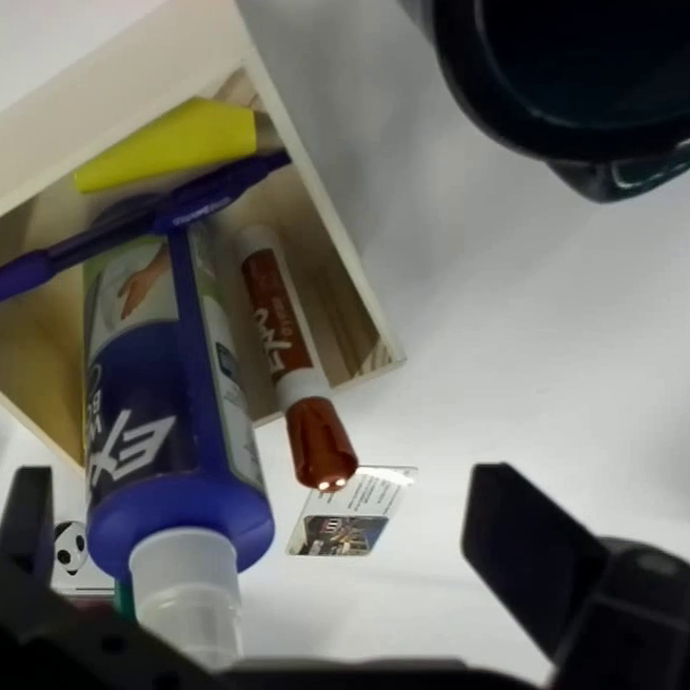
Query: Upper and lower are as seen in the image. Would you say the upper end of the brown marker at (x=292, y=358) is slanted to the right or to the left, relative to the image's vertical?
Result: left
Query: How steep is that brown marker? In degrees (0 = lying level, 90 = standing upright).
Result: 87°
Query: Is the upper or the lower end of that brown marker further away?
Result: upper
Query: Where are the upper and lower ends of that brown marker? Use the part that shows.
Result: (x=250, y=226) and (x=334, y=490)
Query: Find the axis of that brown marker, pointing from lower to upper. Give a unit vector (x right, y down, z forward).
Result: x=-0.26, y=-0.69, z=0.67
